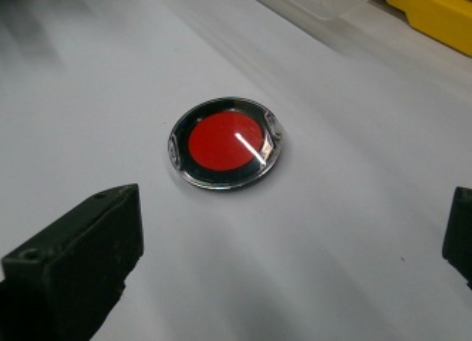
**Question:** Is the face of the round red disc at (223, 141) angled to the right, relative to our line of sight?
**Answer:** no

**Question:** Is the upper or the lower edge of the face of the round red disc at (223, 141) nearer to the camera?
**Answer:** the lower edge

